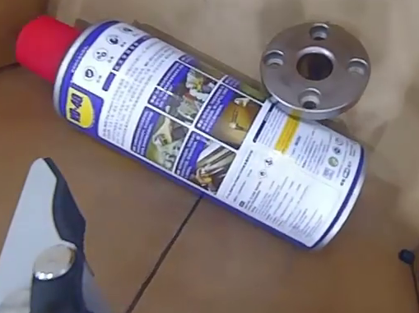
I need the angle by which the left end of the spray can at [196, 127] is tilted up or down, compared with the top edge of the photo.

Up by 29°

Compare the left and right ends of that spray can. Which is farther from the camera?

Left

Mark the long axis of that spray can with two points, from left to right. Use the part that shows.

[21, 31] and [349, 212]

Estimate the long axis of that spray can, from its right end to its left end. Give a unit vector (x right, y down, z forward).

[-0.87, -0.49, 0.09]

